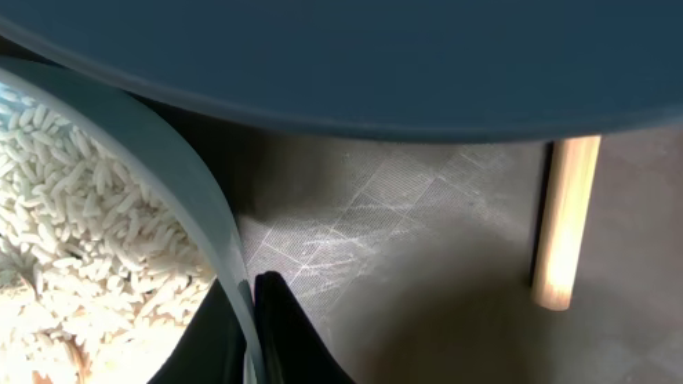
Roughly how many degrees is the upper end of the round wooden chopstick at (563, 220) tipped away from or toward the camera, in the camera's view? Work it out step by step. Ends: upper (576, 133); lower (550, 309)
Axis, lower to upper (right, down, forward): [0.02, -0.93, -0.37]
Result: 22 deg toward
